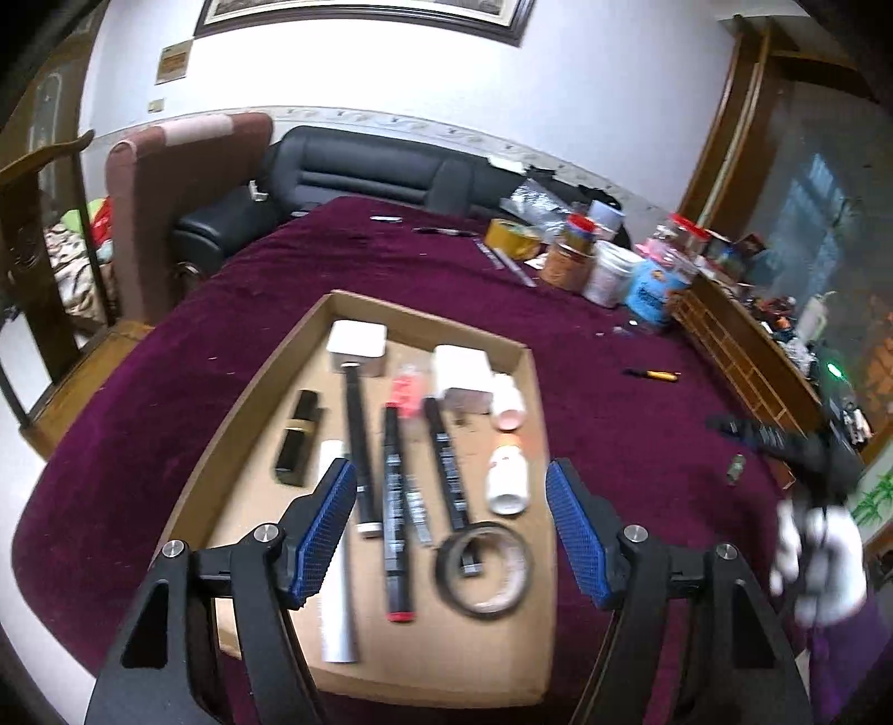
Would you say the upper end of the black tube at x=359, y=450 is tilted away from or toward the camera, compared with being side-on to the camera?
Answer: away from the camera
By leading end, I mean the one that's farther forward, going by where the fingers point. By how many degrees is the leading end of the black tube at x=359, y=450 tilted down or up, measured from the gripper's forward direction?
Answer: up by 30°
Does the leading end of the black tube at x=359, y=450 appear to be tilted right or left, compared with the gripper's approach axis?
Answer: left
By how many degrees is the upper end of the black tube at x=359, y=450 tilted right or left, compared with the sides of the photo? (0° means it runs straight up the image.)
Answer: left by 8°
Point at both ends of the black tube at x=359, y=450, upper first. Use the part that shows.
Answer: x=350, y=363 and x=373, y=537
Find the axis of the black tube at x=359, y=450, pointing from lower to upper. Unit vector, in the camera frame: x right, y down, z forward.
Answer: [-0.26, -0.66, 0.71]
